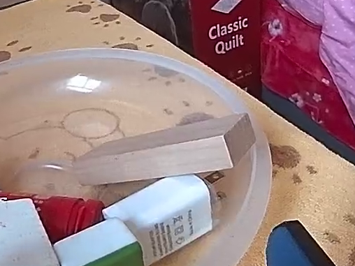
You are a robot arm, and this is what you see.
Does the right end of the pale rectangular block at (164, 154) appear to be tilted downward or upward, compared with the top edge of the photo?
upward

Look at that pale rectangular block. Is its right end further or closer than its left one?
closer

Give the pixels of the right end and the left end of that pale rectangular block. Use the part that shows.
(255, 136) and (72, 170)

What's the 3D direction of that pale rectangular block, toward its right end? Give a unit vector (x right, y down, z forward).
(0.85, -0.18, -0.49)

